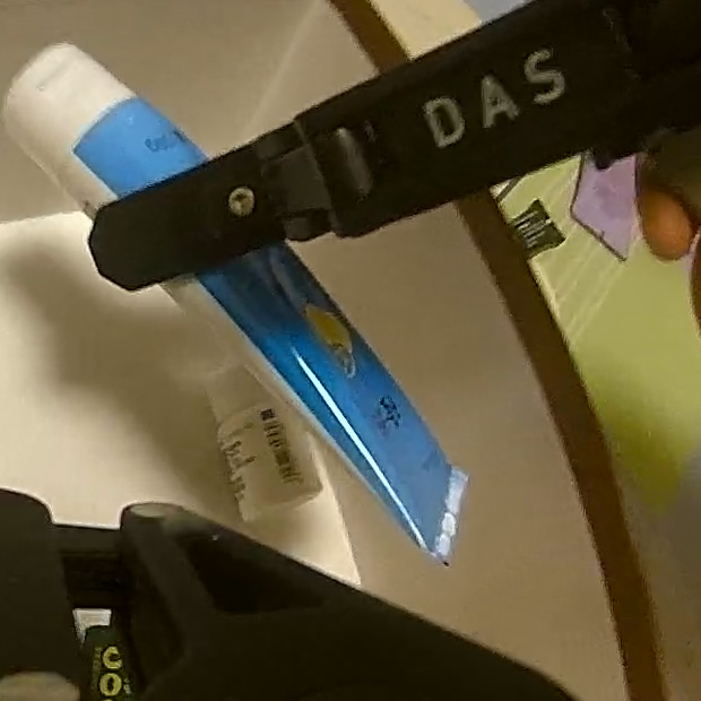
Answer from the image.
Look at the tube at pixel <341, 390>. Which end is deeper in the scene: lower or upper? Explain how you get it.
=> Ends: upper <203, 242>; lower <466, 545>
Axis, lower to upper (right, down, forward): (-0.59, -0.63, -0.51)
Result: lower
